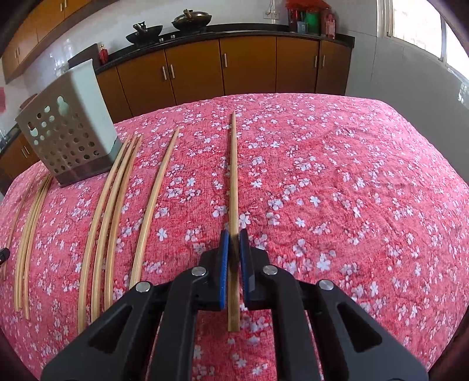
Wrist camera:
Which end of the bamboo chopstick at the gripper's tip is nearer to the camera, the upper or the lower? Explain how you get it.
Ends: lower (233, 331); upper (234, 111)
Axis, upper to lower (right, down, forward): (0.00, 0.76, -0.65)
Result: the lower end
